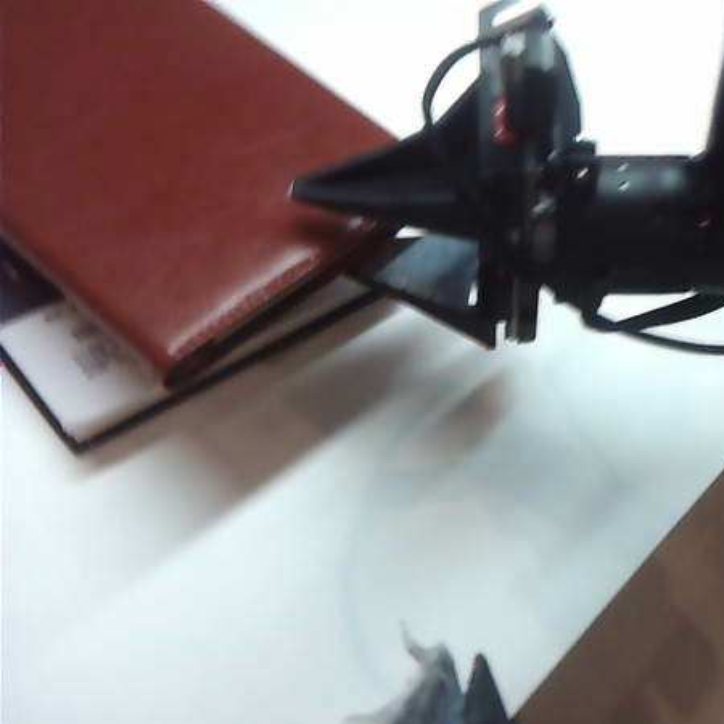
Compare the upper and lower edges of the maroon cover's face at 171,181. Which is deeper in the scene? The upper edge.
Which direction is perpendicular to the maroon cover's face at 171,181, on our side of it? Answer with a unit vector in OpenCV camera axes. x=-0.07, y=-0.57, z=-0.82
